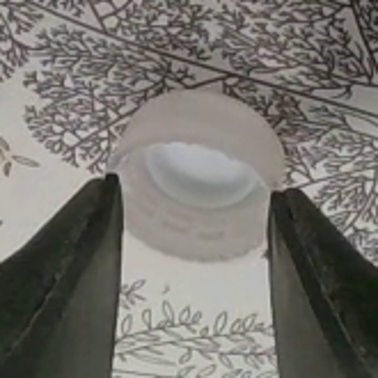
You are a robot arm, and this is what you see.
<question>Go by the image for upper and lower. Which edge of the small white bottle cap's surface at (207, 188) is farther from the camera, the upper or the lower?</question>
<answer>Lower</answer>
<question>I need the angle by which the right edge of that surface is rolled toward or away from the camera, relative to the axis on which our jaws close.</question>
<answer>8° toward</answer>
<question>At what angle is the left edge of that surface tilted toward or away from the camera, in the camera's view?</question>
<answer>10° away</answer>
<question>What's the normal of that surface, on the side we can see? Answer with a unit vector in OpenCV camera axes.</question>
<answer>x=-0.16, y=0.49, z=-0.86</answer>
